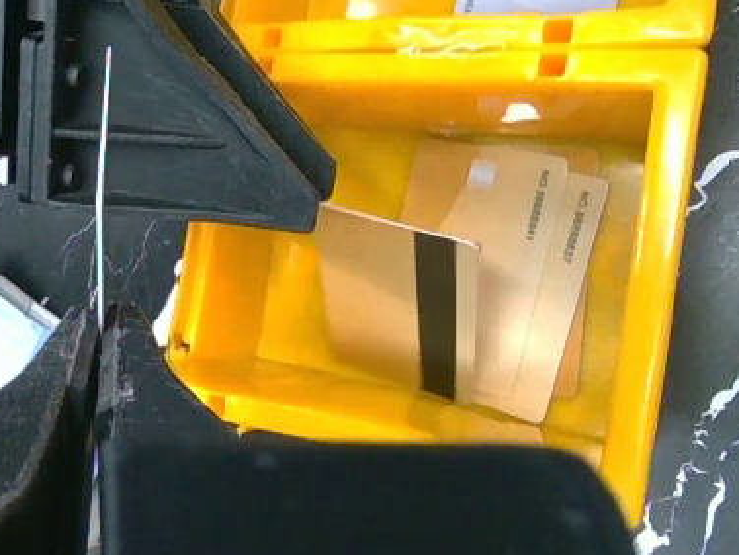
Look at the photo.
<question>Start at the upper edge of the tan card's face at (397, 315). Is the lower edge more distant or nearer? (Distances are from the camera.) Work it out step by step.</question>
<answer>Normal (right, down, forward): [-0.36, 0.63, -0.69]
Result: more distant</answer>
